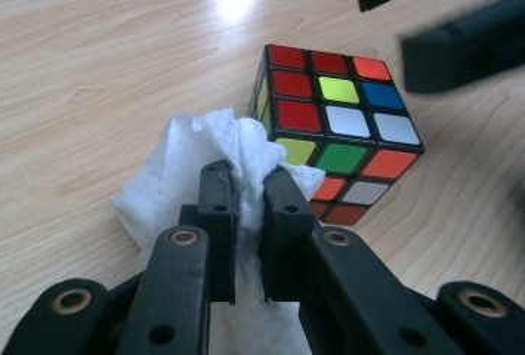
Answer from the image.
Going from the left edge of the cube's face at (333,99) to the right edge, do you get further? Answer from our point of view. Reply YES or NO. YES
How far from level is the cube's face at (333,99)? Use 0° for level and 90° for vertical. 0 degrees.
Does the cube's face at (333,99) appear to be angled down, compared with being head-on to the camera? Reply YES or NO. NO
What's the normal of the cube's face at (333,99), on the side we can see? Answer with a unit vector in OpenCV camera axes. [0.23, -0.59, -0.77]
